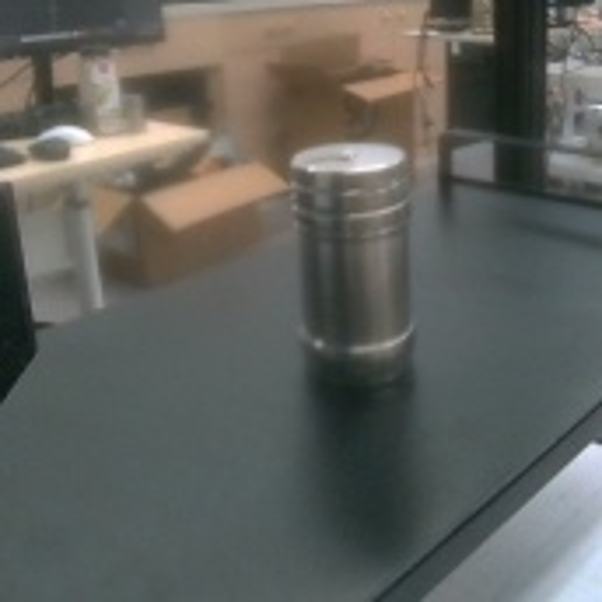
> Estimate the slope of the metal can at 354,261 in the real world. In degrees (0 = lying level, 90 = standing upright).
89°
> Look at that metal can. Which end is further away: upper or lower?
lower
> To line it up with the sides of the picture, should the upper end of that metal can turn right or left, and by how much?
turn it 1° right
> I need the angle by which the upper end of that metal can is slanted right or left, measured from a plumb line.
0°
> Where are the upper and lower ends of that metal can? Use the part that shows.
352,142 and 356,383
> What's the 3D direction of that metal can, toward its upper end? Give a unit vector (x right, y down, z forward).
[-0.04, -0.91, -0.40]
